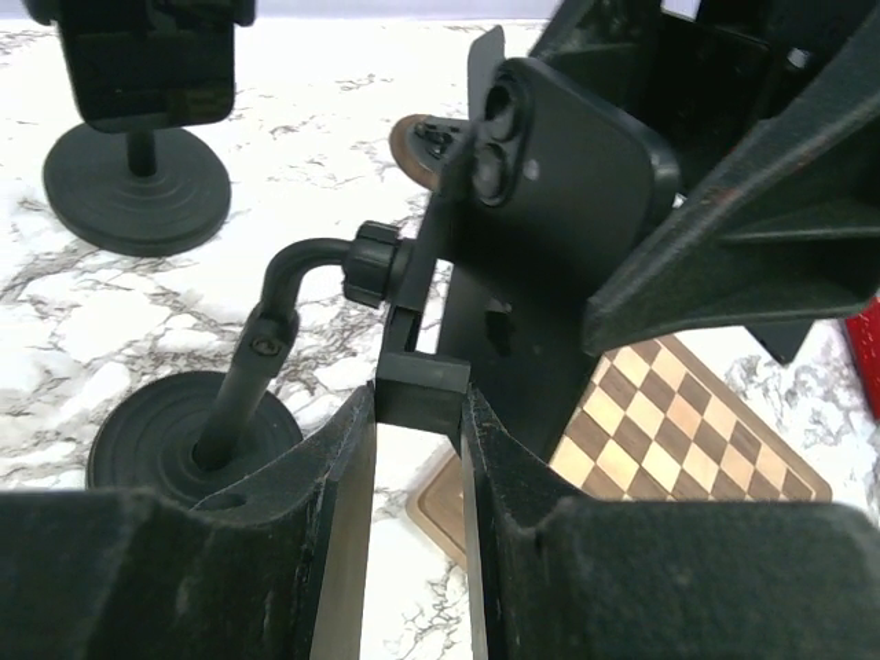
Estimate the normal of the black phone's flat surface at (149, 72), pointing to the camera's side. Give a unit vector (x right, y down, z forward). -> (0.59, 0.69, -0.41)
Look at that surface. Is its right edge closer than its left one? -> No.
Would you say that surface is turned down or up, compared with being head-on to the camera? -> Down.
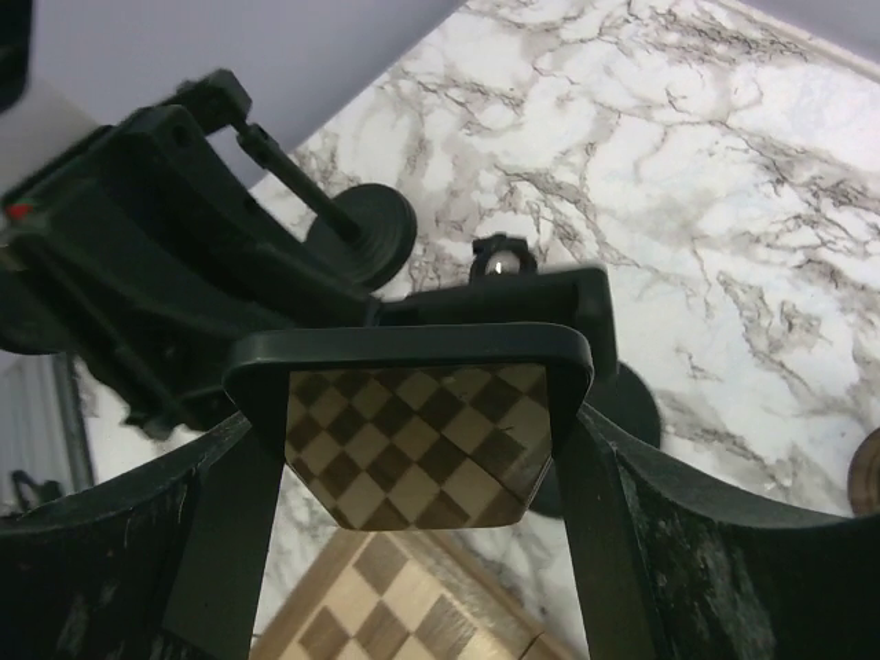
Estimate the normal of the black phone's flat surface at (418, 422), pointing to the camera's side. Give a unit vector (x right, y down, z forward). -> (0.02, 0.83, -0.56)
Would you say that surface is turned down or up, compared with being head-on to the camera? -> Down.
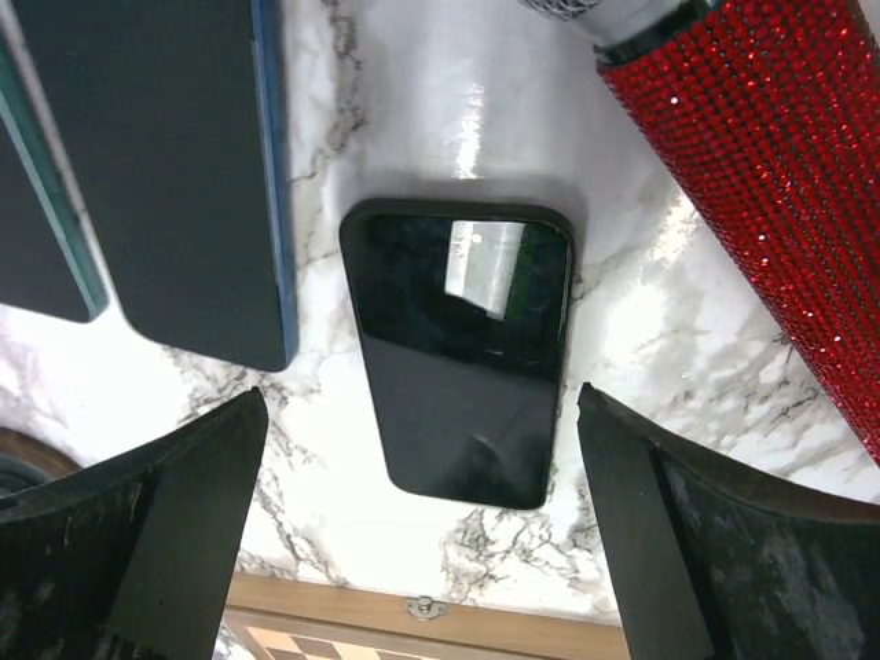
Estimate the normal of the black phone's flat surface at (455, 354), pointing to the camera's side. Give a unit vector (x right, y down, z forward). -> (-0.22, 0.64, -0.74)
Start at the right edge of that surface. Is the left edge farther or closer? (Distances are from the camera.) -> Farther.
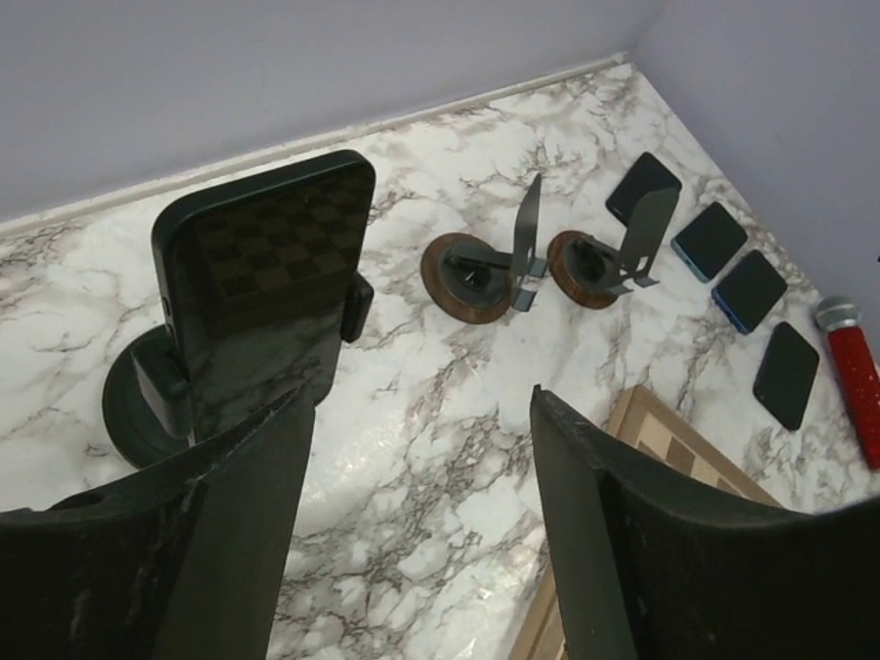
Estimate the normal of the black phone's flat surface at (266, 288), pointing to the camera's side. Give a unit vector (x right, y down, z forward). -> (0.67, 0.66, -0.33)
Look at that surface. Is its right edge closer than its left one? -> No.
